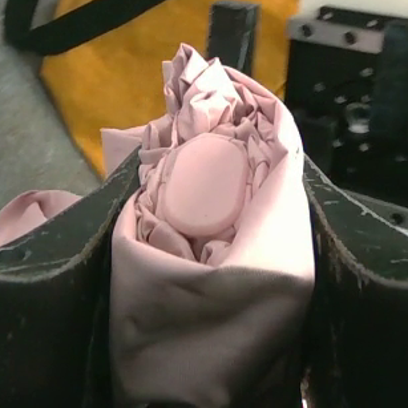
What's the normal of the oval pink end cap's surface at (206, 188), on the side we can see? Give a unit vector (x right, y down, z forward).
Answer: [-0.07, -0.45, -0.89]
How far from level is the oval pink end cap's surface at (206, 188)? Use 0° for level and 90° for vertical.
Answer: 56°
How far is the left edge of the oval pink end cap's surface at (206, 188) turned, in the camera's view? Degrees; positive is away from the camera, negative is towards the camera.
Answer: 4
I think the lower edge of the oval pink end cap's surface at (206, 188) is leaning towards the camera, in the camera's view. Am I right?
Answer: yes
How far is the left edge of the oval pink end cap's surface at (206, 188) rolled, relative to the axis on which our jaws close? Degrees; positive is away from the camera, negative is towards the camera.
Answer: 2
